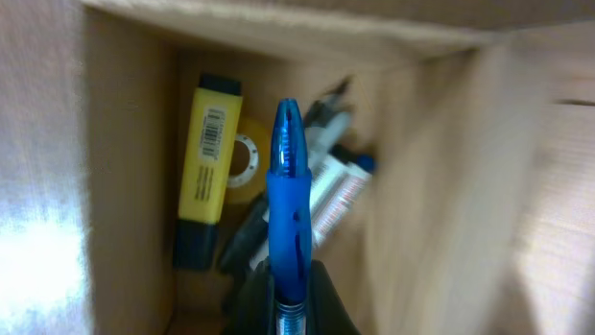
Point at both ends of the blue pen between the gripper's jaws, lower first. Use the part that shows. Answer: (291, 333) and (288, 99)
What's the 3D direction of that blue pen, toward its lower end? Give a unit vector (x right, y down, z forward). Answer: [0.01, 0.98, 0.19]
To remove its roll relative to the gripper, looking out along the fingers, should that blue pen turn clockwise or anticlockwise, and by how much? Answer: turn it clockwise by 1 degree
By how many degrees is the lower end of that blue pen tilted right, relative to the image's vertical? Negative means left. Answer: 1
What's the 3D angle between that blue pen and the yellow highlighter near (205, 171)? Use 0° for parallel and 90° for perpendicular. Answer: 15 degrees
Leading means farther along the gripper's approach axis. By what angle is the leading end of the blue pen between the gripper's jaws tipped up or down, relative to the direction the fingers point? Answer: up by 75 degrees
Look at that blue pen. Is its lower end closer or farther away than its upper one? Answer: farther away
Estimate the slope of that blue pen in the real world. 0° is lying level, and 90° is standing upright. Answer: 2 degrees
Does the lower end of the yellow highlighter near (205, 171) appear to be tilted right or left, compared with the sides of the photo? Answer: left
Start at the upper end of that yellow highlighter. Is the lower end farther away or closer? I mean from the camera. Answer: farther away
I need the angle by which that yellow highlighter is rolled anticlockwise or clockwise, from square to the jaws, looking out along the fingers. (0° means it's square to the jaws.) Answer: clockwise by 14 degrees
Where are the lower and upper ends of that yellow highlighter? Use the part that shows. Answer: (187, 269) and (222, 77)
